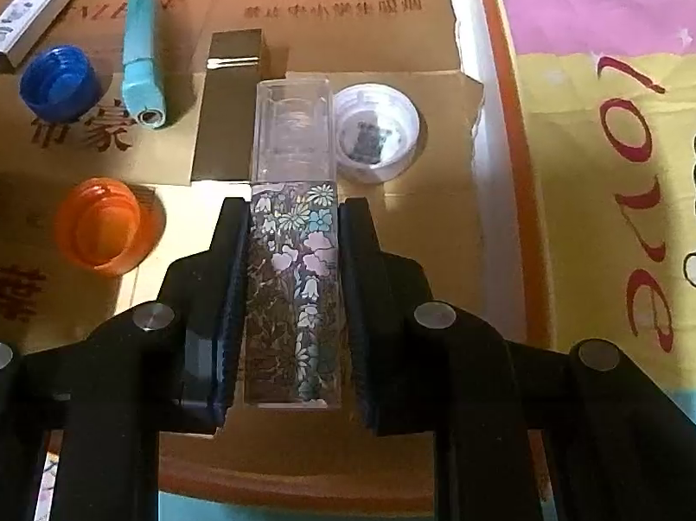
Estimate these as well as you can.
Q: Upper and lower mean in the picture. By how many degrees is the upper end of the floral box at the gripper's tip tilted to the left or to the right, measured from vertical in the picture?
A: 1° to the left
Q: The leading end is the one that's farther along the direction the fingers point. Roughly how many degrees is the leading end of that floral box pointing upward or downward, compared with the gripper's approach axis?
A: 36° upward
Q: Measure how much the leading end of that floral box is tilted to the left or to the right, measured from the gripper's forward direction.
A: 1° to the left
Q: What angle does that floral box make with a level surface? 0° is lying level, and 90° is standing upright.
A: 2°
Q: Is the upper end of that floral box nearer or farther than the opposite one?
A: farther
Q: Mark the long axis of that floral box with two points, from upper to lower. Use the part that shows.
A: (291, 77) and (296, 410)
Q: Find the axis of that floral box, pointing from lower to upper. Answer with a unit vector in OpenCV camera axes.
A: [-0.06, -0.94, 0.33]
